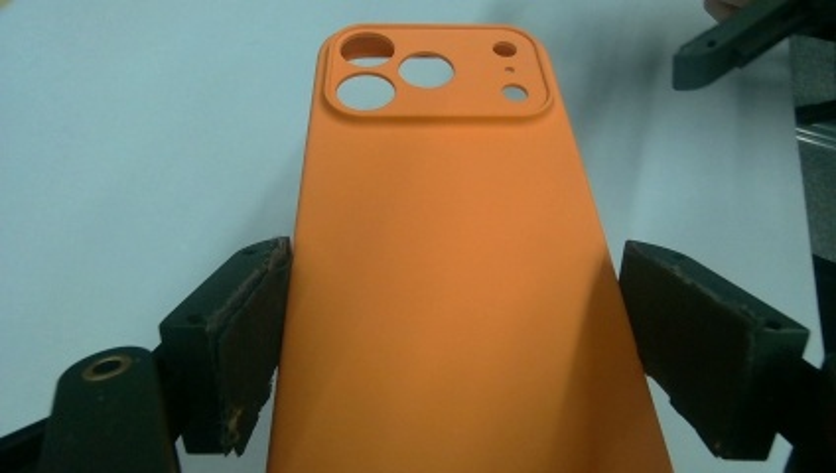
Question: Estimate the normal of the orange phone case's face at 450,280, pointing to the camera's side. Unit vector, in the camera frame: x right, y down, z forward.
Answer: [0.05, -0.48, -0.88]

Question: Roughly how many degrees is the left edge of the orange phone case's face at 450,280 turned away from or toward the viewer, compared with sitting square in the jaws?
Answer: Toward by 3 degrees

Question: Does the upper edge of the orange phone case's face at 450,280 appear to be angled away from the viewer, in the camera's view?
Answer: Yes

